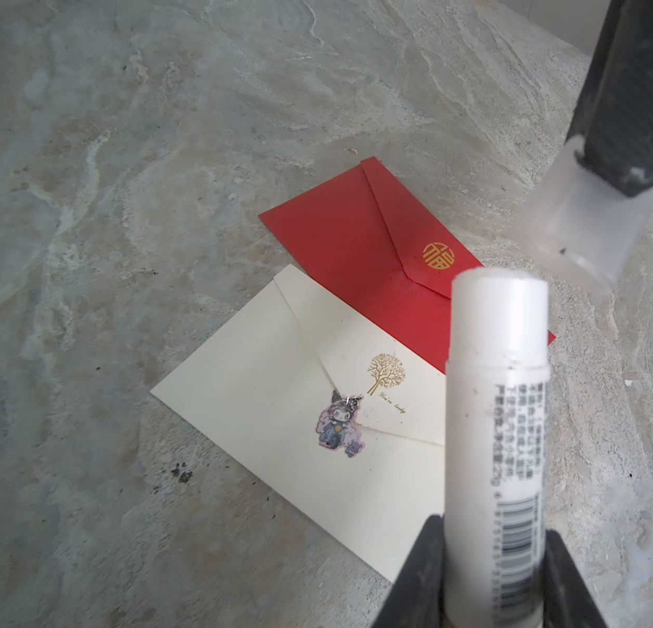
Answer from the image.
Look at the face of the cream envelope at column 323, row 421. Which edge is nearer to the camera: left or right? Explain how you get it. Normal (right, down, forward): x=-0.18, y=-0.44, z=-0.88
Result: Right
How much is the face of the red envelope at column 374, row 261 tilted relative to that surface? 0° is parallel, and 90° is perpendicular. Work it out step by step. Normal (right, down, forward): x=-0.19, y=-0.47, z=-0.86
Other normal: x=-0.18, y=-0.44, z=-0.88
Result: 2°
